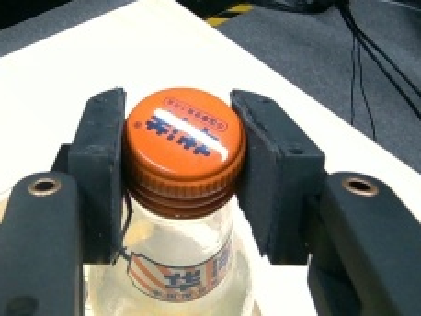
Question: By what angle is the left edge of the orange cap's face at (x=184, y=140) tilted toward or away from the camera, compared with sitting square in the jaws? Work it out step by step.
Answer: Normal (right, down, forward): x=0.15, y=-0.57, z=-0.81
Line between the fingertips: x=0.99, y=-0.01, z=0.17
Result: Toward the camera by 1 deg

